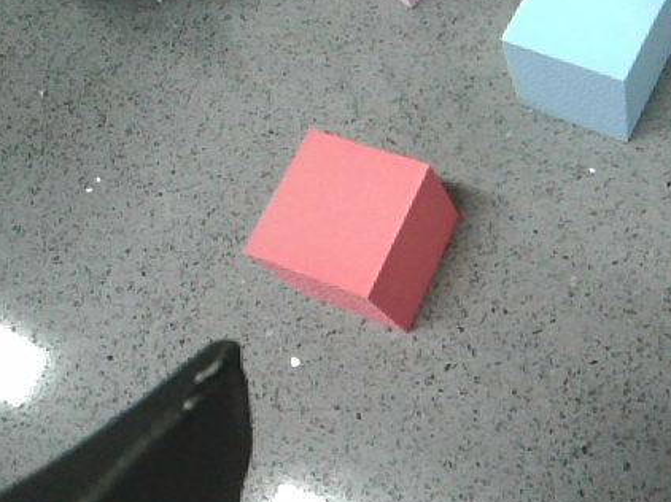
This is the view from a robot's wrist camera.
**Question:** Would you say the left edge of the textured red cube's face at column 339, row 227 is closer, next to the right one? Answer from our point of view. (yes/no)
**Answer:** No

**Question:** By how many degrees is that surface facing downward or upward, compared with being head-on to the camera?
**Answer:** 22 degrees upward

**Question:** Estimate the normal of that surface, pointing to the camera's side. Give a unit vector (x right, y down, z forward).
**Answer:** [-0.34, -0.32, -0.88]

